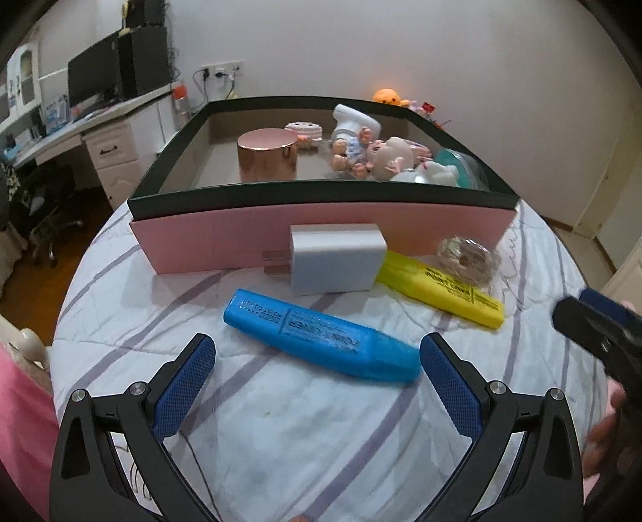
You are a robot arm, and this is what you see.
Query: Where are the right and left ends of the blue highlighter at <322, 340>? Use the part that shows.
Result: <419, 370> and <228, 302>
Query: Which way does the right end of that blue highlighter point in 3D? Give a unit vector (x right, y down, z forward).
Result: x=0.94, y=0.30, z=-0.18
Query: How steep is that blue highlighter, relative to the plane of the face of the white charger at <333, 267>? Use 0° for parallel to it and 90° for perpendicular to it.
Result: 29°
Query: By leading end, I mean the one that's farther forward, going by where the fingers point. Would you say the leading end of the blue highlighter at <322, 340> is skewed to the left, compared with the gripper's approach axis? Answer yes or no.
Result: yes
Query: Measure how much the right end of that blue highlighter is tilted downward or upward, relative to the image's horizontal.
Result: down by 20°
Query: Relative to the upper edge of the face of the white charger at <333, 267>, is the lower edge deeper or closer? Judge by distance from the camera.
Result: deeper
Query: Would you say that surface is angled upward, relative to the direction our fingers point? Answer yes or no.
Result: no
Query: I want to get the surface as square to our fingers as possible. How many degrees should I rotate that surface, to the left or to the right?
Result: turn it left by 9°
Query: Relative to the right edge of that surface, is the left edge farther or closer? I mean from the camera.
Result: closer
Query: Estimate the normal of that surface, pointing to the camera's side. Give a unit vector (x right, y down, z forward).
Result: x=0.16, y=0.69, z=-0.71
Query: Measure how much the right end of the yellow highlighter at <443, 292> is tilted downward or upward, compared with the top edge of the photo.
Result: down by 25°
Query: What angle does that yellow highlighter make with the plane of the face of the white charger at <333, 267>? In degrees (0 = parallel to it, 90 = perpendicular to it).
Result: 34°
